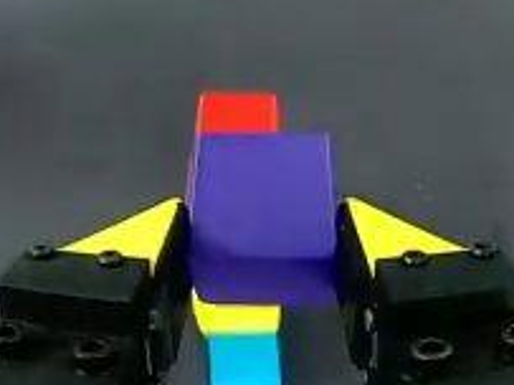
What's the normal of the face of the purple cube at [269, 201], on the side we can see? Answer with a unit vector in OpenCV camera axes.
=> [-0.03, -0.48, -0.88]
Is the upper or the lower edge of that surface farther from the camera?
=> the upper edge
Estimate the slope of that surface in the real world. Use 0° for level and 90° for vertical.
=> 3°
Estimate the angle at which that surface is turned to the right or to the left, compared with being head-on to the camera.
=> 1° to the left
